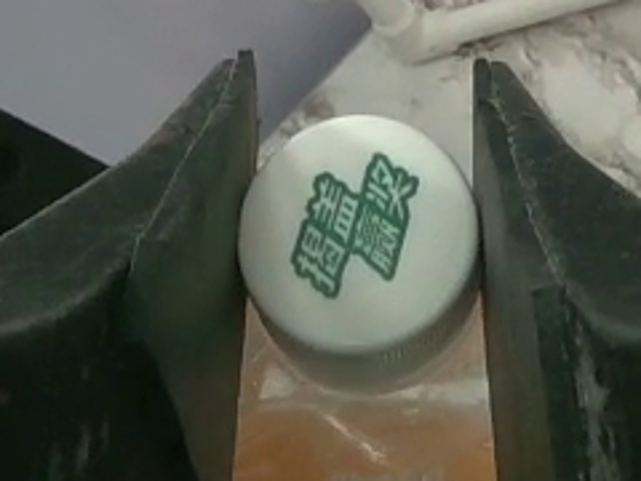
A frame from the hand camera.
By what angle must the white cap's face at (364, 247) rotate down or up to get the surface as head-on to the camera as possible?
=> Turn it 13° down
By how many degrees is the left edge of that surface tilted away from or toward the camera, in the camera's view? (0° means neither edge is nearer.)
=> 3° away
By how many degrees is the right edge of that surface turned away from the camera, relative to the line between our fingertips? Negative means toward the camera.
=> 1
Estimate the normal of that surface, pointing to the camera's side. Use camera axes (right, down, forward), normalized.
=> (-0.08, -0.23, -0.97)
